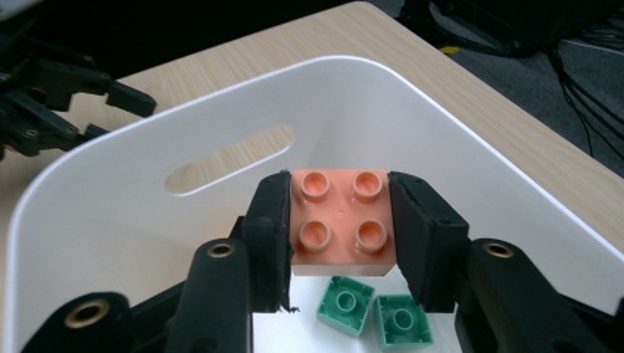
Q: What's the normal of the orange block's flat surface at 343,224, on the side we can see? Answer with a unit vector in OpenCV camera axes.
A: [-0.02, -0.43, -0.90]
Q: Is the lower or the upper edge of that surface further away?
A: The upper edge.
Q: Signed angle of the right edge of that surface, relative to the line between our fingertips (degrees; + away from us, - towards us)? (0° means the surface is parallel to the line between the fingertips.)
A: -2
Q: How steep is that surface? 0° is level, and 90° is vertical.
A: 10 deg.
